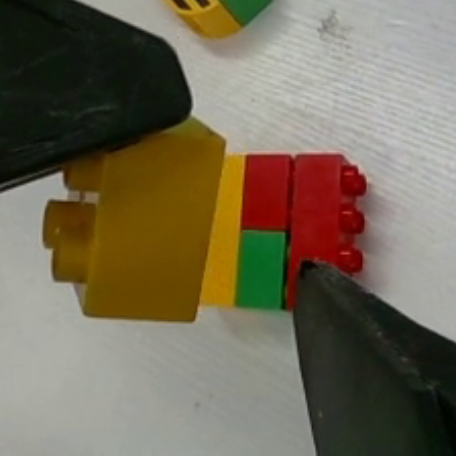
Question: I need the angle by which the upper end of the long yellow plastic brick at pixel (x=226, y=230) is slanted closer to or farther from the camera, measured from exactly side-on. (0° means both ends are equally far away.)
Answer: Farther from the camera by 7°.

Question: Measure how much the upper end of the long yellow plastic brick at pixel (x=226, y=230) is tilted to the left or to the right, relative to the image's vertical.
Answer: To the right by 7°.

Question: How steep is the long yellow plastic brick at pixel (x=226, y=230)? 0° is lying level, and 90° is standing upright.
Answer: 0°.

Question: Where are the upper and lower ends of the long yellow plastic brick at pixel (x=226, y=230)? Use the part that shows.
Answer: (x=235, y=154) and (x=216, y=306)

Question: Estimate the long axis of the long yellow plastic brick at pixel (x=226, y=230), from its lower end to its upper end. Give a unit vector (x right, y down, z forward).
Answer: (0.13, -0.98, 0.13)

